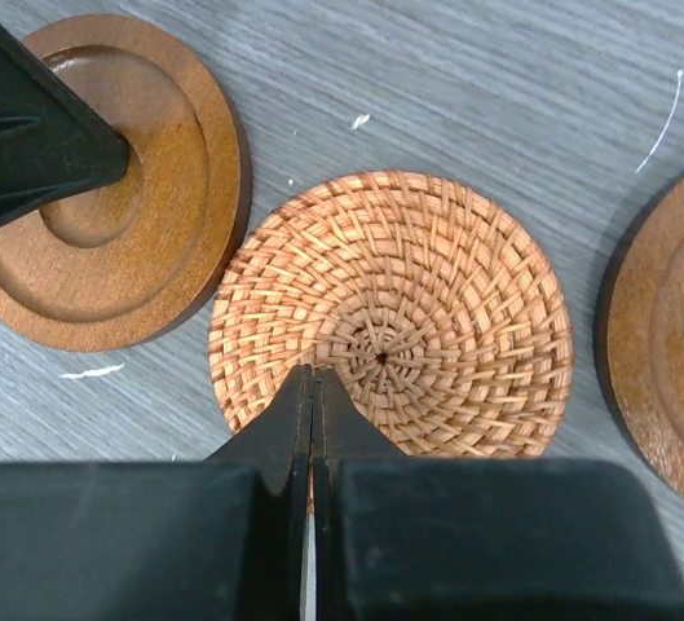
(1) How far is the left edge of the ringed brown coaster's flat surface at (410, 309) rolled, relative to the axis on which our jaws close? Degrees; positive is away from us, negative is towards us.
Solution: 11
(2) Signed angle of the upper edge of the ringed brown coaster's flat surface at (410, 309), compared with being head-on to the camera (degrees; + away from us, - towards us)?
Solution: 1
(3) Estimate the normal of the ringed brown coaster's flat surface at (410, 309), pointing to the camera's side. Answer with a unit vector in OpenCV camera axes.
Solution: x=-0.15, y=-0.02, z=-0.99
